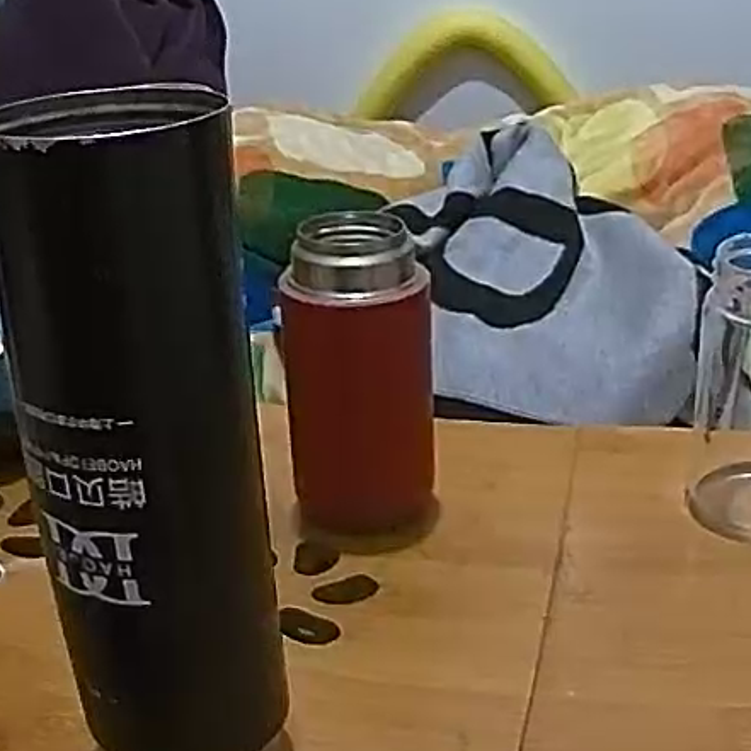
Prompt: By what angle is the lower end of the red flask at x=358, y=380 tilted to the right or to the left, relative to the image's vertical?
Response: To the right by 4 deg

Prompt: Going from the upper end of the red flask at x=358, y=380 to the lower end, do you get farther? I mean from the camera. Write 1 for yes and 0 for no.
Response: 1

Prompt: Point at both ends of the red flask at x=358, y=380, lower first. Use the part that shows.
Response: x=369, y=547 and x=348, y=211

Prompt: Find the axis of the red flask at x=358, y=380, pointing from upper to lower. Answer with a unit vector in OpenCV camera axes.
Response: (0.05, 0.91, 0.40)

